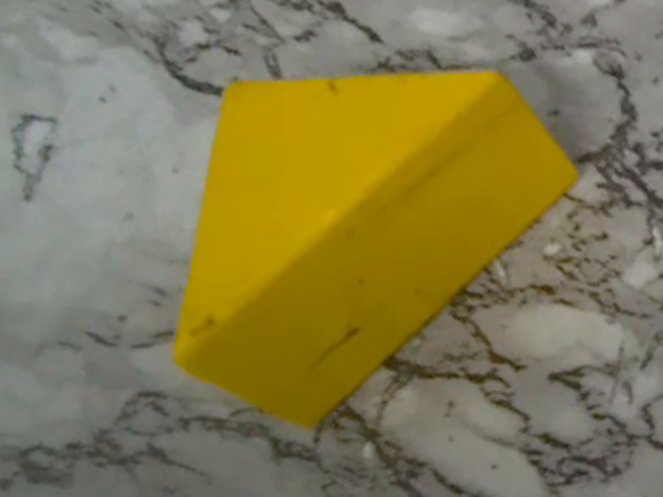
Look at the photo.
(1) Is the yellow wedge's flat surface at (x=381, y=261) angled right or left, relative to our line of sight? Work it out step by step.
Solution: Normal (right, down, forward): [0.46, 0.58, -0.68]
Result: right
